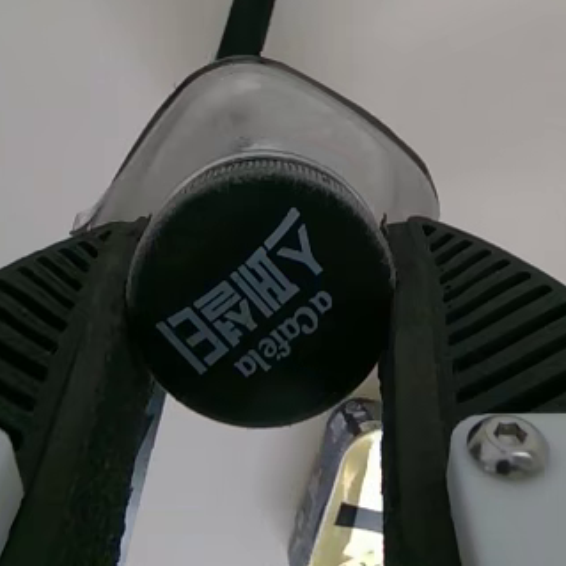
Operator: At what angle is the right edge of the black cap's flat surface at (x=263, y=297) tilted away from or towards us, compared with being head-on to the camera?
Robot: Towards by 4°.
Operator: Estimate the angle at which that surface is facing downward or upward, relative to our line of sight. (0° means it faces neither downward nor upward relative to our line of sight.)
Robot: Down by 21°.
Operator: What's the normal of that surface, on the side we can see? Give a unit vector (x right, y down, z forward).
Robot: [-0.04, 0.33, -0.94]
